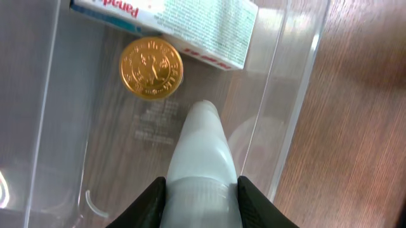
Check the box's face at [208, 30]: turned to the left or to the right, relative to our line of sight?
right

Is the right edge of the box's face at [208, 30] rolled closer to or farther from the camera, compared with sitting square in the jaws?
farther

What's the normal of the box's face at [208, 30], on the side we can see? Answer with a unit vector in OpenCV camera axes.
[0.58, 0.19, -0.79]

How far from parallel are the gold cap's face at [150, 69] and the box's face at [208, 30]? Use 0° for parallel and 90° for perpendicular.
26°

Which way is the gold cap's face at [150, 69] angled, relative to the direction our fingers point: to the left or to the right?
right

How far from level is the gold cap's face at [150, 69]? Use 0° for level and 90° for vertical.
3°

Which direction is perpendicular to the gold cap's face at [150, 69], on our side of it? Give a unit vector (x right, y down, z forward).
[0.15, 0.19, -0.97]

